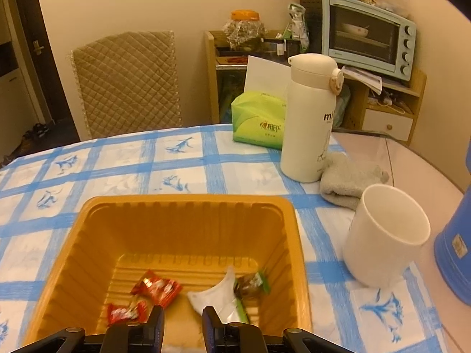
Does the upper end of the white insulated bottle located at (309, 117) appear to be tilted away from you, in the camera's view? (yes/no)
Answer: No
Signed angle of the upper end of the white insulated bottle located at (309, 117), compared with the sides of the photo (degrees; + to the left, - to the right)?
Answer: -9
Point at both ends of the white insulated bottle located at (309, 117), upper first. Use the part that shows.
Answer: (316, 53) and (297, 181)
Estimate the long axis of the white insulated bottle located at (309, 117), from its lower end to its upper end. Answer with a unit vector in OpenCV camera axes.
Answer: [0.05, -0.82, -0.58]
